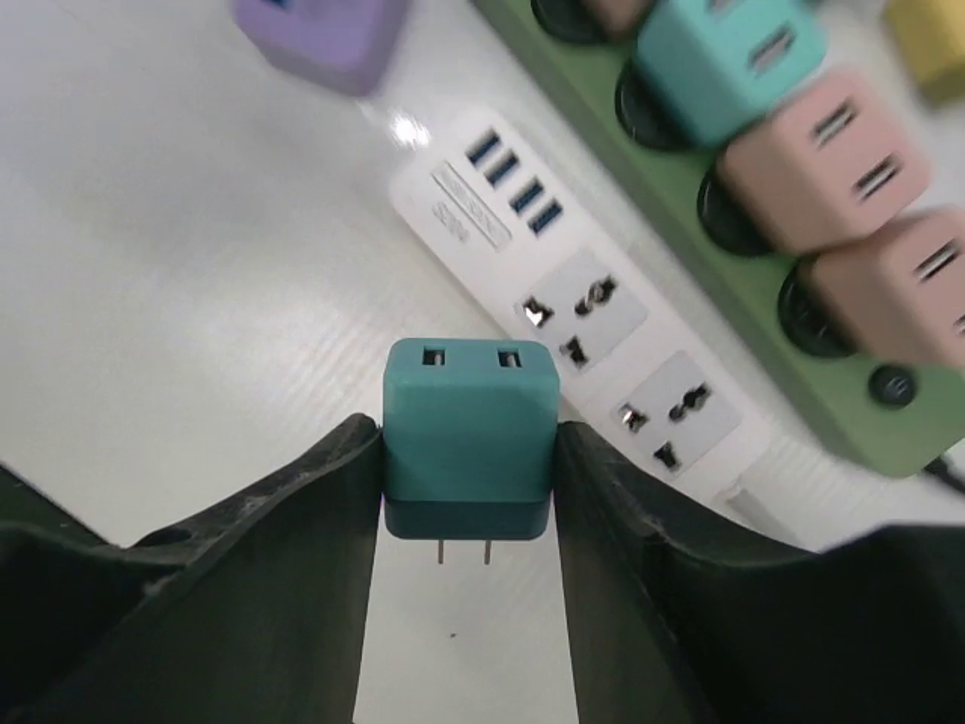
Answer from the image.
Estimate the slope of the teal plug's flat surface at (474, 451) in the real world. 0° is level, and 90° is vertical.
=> 15 degrees.
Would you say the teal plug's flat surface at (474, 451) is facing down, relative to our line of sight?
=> Yep.
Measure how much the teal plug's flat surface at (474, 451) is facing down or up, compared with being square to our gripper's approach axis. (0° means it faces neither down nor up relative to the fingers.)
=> Up by 30 degrees.
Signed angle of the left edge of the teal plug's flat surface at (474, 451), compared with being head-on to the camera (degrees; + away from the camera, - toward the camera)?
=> -2
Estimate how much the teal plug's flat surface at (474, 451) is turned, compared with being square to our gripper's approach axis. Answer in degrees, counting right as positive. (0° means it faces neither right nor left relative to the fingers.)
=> 3
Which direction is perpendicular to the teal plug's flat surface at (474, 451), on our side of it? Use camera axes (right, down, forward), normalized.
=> x=0.05, y=0.35, z=-0.93
